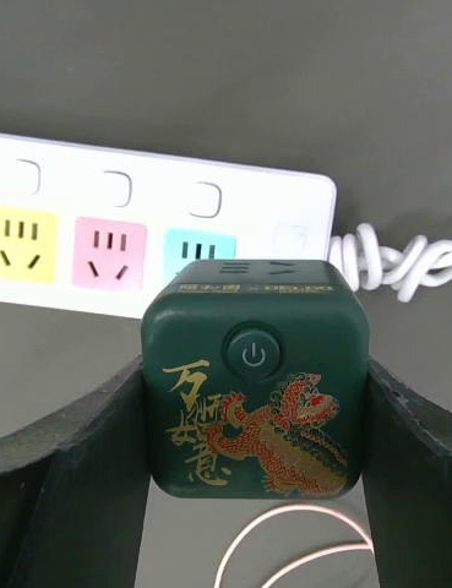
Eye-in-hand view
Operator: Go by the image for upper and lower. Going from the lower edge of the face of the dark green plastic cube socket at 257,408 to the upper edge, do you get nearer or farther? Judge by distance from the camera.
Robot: nearer
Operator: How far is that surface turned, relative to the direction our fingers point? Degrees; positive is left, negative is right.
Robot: 0
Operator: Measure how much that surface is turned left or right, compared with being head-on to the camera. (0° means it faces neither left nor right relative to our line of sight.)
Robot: 1° left
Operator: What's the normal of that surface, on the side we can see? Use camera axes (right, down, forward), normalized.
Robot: (-0.08, 0.20, -0.98)
